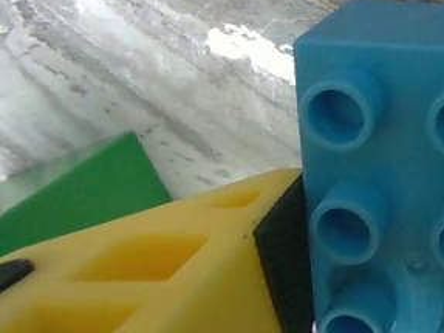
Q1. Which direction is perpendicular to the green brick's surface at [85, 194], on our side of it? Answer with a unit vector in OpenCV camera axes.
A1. (0.74, -0.22, -0.64)

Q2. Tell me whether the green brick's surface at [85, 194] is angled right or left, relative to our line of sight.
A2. Right.

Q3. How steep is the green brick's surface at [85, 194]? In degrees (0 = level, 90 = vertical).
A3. 88 degrees.

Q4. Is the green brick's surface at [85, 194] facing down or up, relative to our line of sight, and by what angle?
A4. 14 degrees up.

